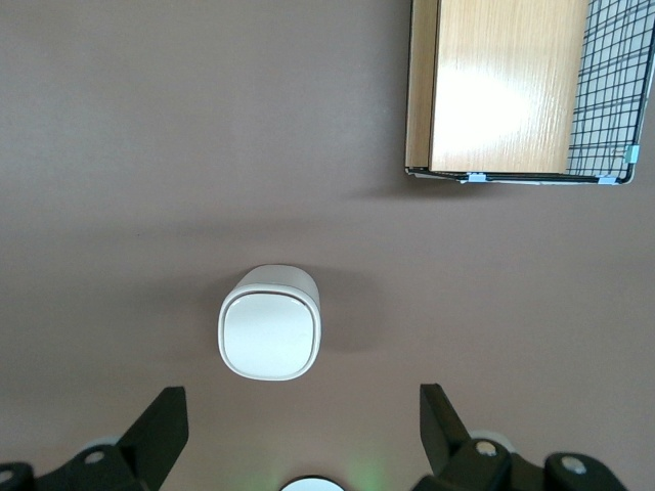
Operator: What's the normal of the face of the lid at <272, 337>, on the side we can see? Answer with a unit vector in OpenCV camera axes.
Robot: x=0.03, y=0.22, z=-0.98
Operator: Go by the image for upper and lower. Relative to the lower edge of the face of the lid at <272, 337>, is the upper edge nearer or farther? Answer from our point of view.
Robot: Nearer
